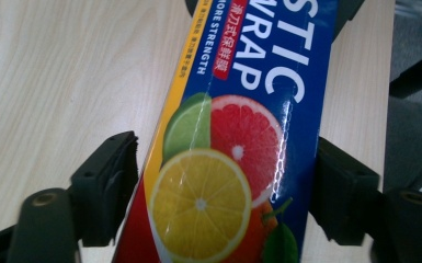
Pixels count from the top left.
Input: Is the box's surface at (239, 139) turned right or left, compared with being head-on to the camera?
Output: right
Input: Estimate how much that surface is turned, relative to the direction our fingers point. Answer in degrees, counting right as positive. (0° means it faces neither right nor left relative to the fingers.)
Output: 4
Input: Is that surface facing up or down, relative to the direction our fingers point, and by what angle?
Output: 27° up
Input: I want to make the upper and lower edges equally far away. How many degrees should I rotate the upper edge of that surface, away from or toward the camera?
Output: turn it 8° toward the camera
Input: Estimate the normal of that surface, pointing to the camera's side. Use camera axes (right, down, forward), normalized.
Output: x=0.15, y=-0.17, z=-0.98
